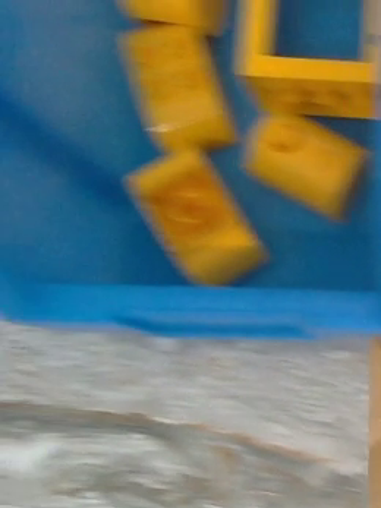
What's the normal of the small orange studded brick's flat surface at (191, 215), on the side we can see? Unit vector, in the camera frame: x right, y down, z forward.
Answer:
(-0.34, -0.22, -0.92)
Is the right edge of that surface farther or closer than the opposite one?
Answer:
Closer
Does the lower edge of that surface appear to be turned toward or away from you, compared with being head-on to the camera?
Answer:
Toward
